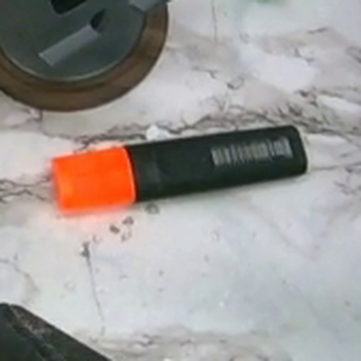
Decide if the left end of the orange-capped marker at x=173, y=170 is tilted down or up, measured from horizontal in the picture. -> Down
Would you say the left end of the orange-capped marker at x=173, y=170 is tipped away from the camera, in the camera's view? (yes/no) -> No
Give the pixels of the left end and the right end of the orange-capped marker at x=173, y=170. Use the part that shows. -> x=55, y=190 and x=305, y=147
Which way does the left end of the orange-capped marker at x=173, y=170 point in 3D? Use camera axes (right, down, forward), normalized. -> x=-0.95, y=0.17, z=-0.28
